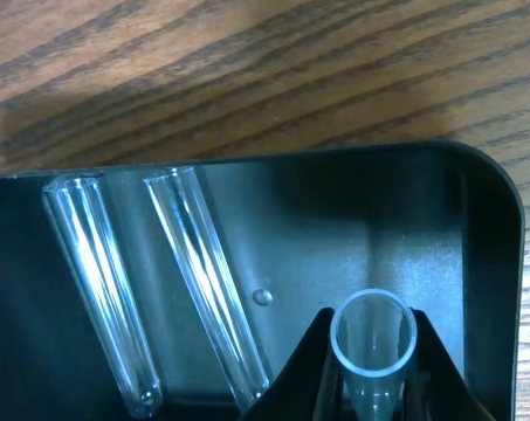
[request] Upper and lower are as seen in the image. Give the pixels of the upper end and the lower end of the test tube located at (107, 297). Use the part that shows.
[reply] (62, 177) and (151, 415)
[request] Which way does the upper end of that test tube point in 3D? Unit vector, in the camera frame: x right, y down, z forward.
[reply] [-0.18, -0.94, -0.28]
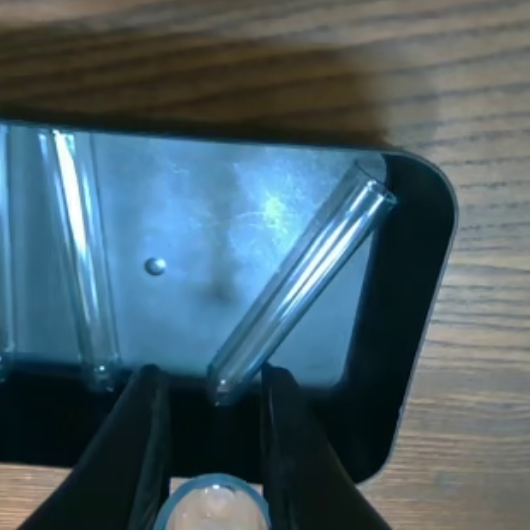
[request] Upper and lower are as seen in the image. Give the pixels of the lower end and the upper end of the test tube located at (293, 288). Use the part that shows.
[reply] (210, 399) and (376, 176)
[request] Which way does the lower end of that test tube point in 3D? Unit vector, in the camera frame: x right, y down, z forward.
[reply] [-0.54, 0.76, 0.35]
